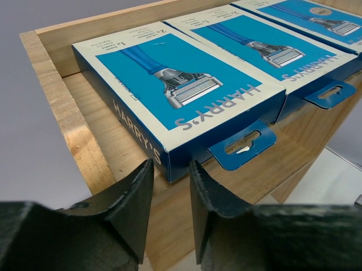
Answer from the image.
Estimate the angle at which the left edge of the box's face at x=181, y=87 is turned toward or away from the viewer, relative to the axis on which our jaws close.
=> 1° away.
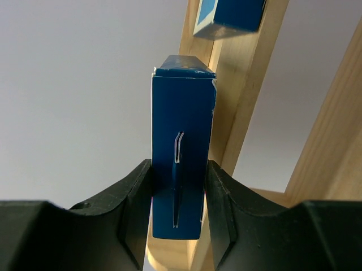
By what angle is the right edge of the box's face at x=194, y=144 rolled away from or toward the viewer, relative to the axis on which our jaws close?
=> 2° away.
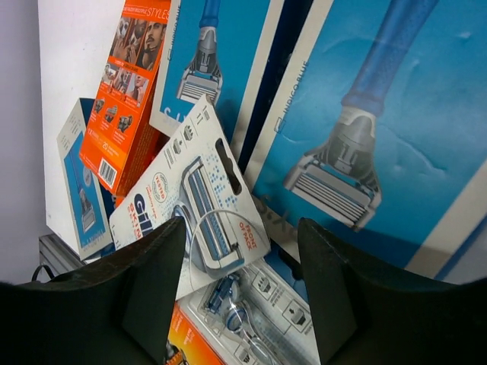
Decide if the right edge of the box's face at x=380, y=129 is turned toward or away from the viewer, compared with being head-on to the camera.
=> Toward.
